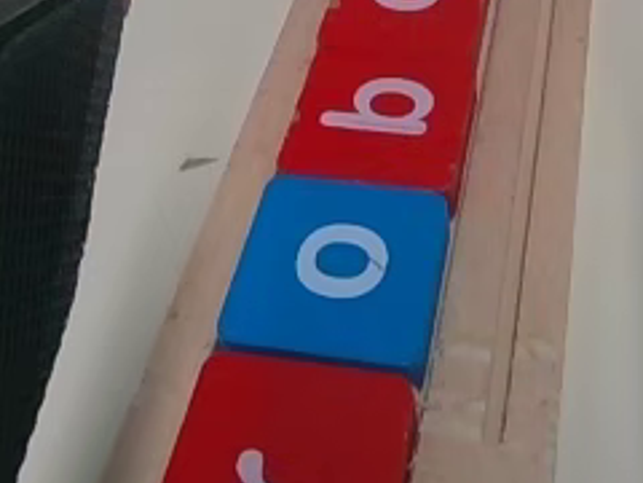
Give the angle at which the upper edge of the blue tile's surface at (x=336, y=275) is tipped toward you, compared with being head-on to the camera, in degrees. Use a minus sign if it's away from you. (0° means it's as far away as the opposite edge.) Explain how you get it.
Normal (right, down, forward): (-0.12, -0.62, -0.77)
Result: -37
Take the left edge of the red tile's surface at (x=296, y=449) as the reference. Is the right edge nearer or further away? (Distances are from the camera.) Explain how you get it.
Normal (right, down, forward): (-0.13, -0.59, -0.80)
Result: nearer
